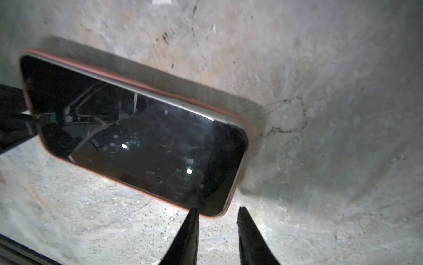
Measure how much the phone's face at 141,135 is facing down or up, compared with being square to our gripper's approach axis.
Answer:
up by 7°
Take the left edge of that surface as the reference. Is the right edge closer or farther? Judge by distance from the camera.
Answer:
closer
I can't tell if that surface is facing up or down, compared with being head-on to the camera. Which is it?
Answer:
down
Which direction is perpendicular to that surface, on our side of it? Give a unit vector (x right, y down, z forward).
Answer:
[-0.21, 0.35, -0.91]
